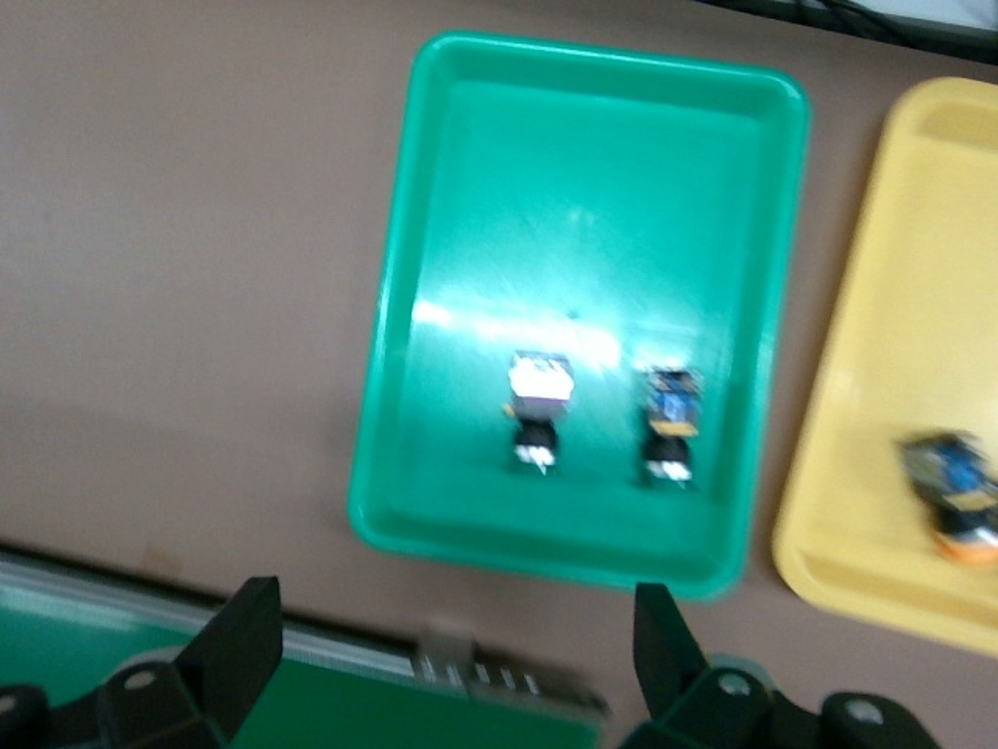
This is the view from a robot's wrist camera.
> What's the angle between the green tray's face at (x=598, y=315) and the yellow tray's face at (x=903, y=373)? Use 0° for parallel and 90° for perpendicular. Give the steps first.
Normal (right, down, forward): (-0.05, 0.00, -1.00)
Other normal: (-0.05, 0.01, -1.00)
Result: 0 degrees
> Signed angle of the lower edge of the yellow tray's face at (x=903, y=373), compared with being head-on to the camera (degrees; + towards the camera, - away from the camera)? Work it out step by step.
Normal (right, down, forward): (-0.05, 0.01, -1.00)
Result: -1
